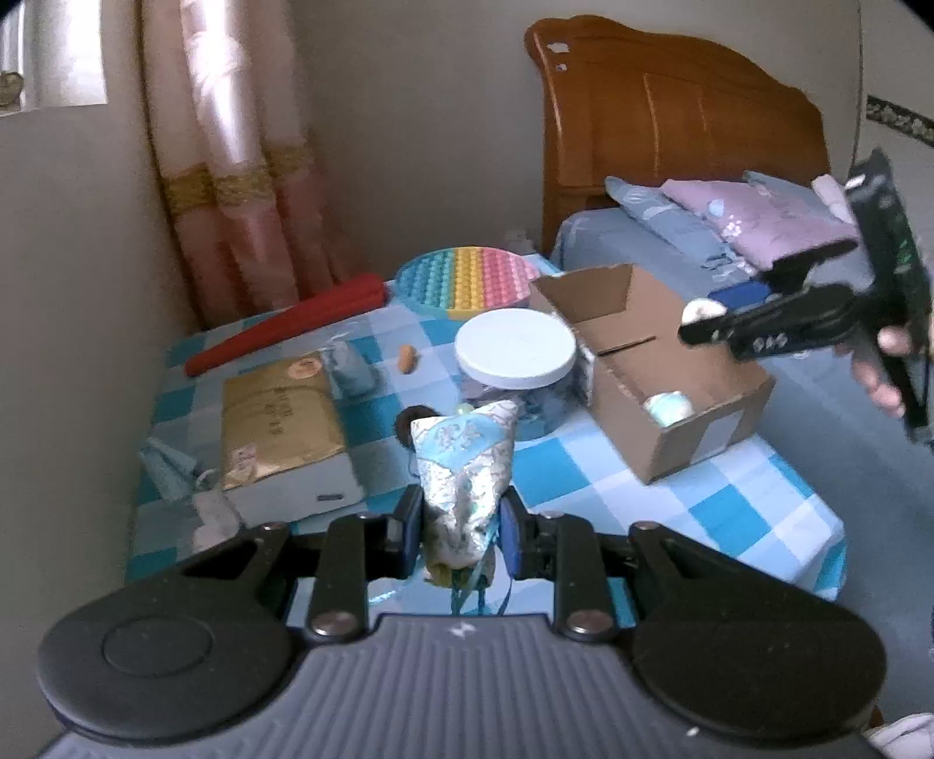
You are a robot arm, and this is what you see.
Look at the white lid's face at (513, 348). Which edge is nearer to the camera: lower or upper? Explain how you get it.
Normal (right, down, forward): (-0.04, -0.76, -0.65)
Result: Lower.
